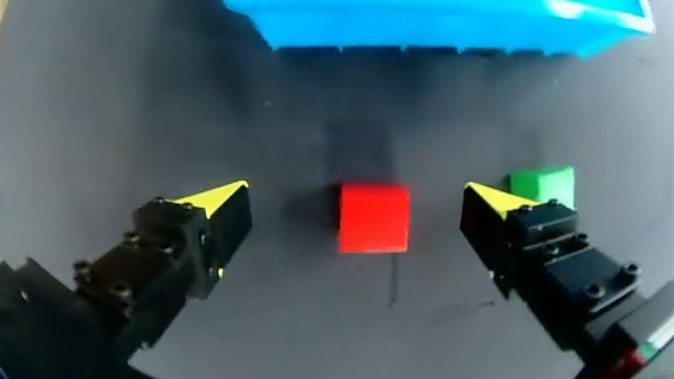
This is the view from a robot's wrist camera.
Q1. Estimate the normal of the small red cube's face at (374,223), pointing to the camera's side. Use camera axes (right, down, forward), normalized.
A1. x=-0.01, y=0.11, z=-0.99

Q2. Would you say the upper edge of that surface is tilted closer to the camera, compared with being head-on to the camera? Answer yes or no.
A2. yes

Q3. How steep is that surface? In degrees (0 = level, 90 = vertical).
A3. 0°

